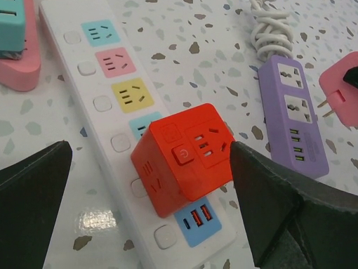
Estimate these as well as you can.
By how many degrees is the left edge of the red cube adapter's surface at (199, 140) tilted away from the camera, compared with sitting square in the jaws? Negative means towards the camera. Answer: -16
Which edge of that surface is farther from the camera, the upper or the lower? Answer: upper
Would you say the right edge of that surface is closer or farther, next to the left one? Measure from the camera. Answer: farther
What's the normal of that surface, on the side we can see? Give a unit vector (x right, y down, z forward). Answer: x=0.34, y=-0.41, z=-0.84
